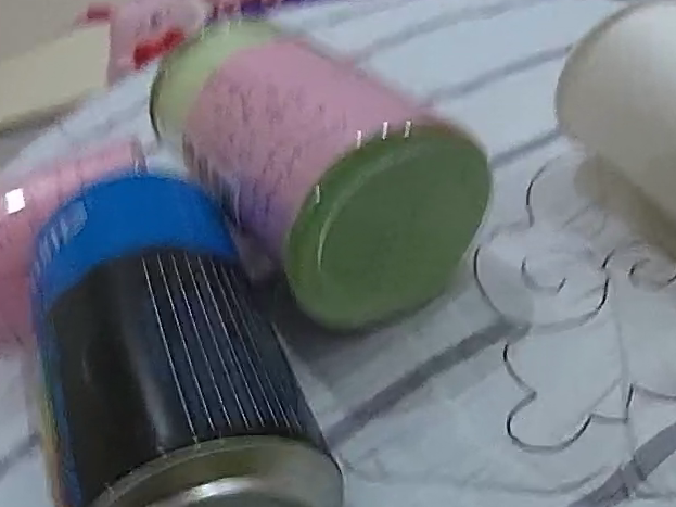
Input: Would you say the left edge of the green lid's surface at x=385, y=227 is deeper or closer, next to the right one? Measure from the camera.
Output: closer
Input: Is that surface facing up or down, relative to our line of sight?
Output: down
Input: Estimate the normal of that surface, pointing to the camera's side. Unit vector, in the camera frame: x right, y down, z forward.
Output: (0.51, 0.46, -0.73)
